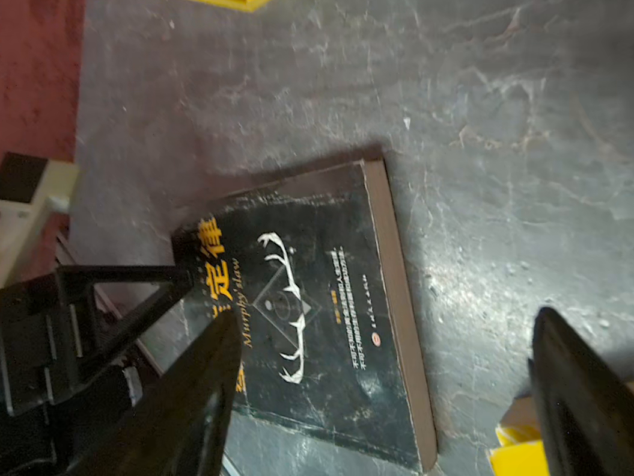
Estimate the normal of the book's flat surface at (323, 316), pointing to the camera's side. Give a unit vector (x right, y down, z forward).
(-0.72, 0.23, -0.65)
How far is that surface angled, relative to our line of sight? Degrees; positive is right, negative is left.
-49
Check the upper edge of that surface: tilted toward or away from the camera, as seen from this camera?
toward
